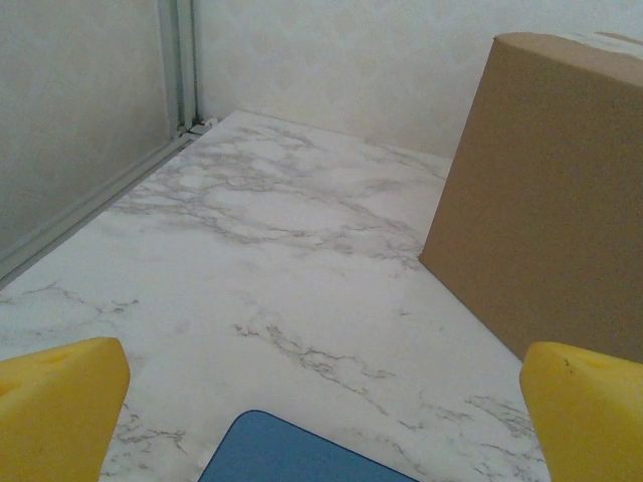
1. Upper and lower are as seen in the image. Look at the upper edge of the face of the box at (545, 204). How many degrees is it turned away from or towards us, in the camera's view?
towards us by 11°
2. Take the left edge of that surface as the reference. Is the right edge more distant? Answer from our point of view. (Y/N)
N
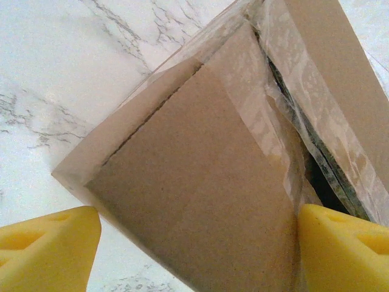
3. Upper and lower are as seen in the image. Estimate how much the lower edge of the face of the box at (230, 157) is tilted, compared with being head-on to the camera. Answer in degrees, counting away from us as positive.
0
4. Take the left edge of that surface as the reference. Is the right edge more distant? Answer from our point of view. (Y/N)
Y
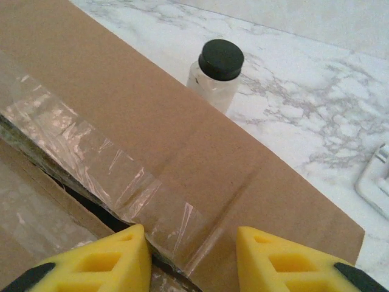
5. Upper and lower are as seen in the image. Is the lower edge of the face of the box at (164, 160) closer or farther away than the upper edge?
closer
